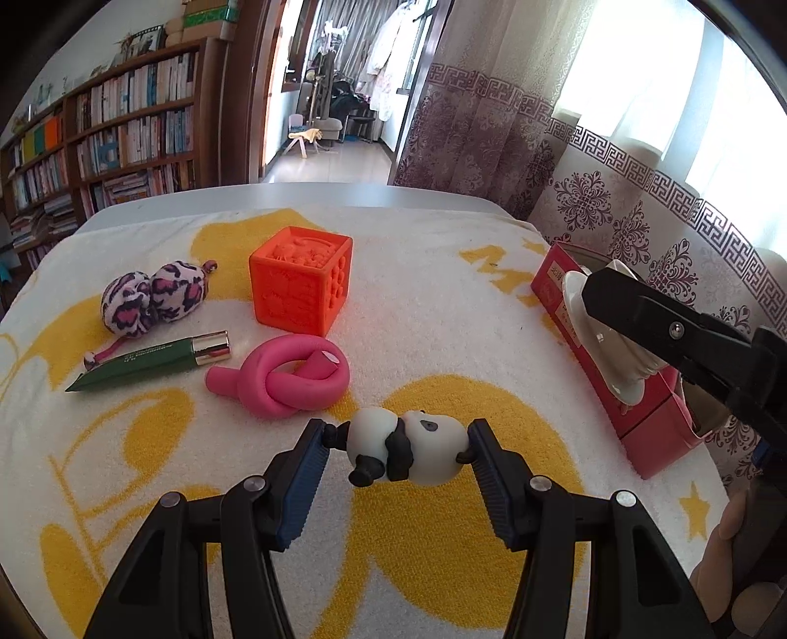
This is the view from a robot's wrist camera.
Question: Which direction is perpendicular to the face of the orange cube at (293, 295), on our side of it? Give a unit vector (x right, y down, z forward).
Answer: [-0.17, 0.58, -0.80]

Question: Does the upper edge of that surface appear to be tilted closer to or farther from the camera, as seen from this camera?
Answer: closer

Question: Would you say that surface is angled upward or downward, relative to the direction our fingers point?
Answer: down

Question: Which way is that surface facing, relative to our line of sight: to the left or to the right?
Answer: left

